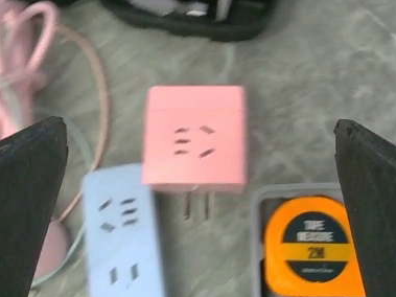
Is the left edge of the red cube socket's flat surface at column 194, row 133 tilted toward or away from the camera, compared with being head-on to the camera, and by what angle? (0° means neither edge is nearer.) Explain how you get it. Normal (right, down, forward): x=-0.07, y=-0.18, z=-0.98
Result: 4 degrees away from the camera.
